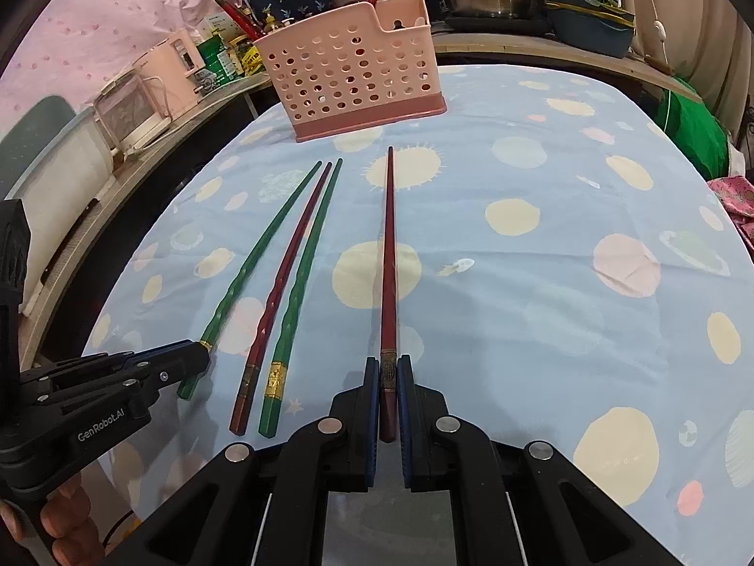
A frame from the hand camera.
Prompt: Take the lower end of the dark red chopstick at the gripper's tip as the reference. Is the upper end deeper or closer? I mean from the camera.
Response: Deeper.

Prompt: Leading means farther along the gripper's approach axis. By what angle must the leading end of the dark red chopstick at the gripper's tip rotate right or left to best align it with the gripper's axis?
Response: 0 degrees.

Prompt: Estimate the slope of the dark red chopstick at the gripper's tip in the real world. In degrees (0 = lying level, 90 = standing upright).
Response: 4 degrees.

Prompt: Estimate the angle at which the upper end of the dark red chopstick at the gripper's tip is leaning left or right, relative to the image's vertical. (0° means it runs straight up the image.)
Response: 0 degrees.

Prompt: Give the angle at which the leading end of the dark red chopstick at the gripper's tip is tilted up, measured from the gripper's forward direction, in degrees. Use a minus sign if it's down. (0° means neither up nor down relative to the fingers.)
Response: 36

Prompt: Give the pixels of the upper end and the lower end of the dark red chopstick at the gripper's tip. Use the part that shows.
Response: (390, 146) and (388, 442)

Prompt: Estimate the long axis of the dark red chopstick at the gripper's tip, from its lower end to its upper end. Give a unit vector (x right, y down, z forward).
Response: x=0.03, y=-0.75, z=0.66

